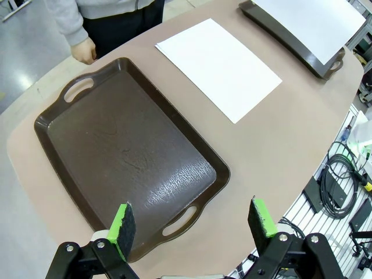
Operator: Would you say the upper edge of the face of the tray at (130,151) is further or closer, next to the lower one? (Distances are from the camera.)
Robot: further
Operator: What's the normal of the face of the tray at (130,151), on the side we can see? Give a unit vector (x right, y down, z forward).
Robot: [0.10, -0.31, -0.95]
